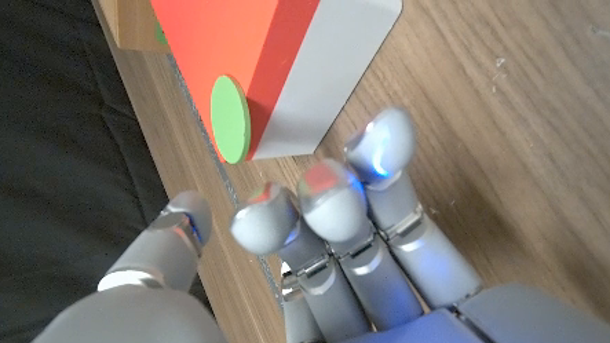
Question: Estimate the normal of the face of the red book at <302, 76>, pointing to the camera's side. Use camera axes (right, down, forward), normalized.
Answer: x=0.45, y=0.76, z=-0.48

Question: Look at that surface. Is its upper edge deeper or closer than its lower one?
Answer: closer

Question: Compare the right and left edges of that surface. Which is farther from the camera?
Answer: right

